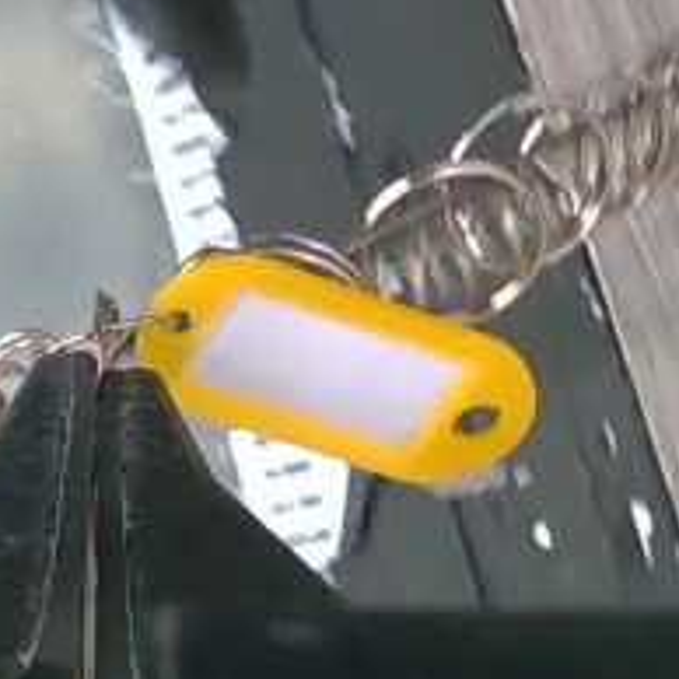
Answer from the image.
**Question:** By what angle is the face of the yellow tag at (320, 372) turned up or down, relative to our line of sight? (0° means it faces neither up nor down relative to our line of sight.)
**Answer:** 30 degrees down

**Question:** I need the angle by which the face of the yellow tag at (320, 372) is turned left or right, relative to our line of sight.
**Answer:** 13 degrees right

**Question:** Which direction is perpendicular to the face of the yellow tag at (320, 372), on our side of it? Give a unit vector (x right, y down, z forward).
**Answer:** x=0.21, y=0.47, z=-0.86

